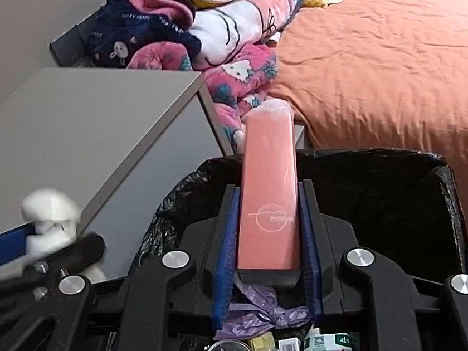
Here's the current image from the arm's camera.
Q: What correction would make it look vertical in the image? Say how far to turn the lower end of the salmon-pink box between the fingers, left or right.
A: turn it 1° left
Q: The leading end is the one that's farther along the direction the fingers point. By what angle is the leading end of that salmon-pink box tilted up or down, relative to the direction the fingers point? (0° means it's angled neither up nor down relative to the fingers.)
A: 34° up
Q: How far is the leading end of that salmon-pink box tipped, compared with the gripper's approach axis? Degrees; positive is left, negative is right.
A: 1
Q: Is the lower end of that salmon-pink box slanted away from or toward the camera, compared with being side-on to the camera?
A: toward
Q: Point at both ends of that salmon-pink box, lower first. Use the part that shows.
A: column 270, row 287 and column 267, row 99
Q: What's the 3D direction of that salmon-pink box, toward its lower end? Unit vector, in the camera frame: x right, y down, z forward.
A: x=-0.05, y=0.87, z=-0.50
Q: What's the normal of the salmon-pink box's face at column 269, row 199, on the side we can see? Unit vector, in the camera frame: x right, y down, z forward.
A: x=-0.08, y=-0.50, z=-0.86
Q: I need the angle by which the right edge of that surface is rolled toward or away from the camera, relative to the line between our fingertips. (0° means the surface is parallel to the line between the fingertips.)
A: 0°
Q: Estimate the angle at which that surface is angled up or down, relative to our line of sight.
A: 26° up
